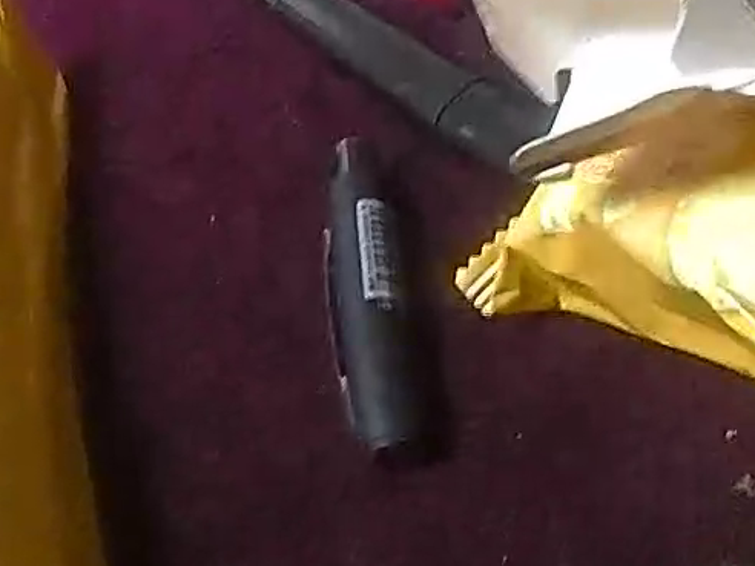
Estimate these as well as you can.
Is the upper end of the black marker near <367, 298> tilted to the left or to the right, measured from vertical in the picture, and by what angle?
left by 6°

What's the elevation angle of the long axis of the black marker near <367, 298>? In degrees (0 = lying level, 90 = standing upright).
0°

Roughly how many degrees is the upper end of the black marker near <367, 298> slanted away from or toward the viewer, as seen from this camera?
away by 38°

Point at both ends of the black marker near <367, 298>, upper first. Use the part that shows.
<355, 138> and <390, 457>

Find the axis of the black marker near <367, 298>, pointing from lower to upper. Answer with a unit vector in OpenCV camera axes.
x=-0.09, y=-0.78, z=0.61

